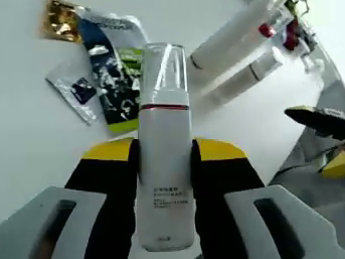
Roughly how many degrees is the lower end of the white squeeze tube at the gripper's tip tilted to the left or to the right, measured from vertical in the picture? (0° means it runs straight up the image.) Right by 1 degree.
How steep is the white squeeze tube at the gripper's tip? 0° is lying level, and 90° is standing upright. 11 degrees.
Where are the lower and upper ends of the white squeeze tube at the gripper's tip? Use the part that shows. (166, 251) and (163, 43)
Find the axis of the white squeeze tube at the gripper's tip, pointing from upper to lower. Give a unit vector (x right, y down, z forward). x=0.03, y=0.99, z=-0.16
